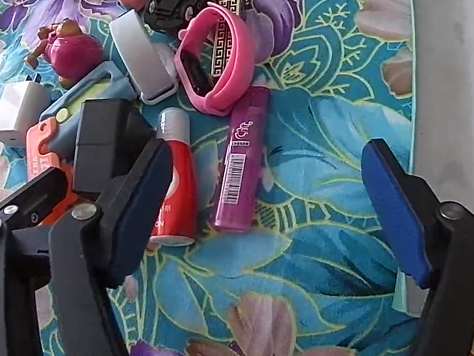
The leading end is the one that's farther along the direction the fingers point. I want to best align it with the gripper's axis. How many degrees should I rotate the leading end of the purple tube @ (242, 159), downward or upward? Turn it down by 37 degrees.
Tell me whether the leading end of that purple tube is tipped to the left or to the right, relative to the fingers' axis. Right.
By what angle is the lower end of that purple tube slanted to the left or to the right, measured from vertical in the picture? Left by 10 degrees.
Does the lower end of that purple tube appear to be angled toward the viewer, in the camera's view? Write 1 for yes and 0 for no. 1
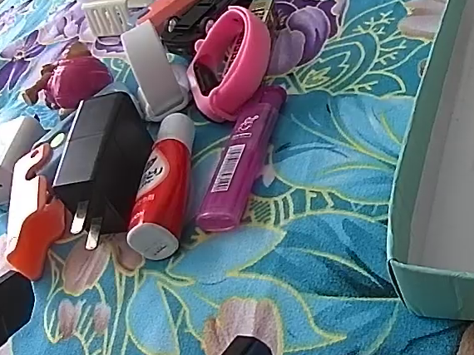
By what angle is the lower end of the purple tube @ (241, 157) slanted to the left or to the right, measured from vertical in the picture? Left by 22 degrees.
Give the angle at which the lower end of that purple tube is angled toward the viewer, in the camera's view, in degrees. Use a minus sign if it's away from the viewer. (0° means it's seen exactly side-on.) 41
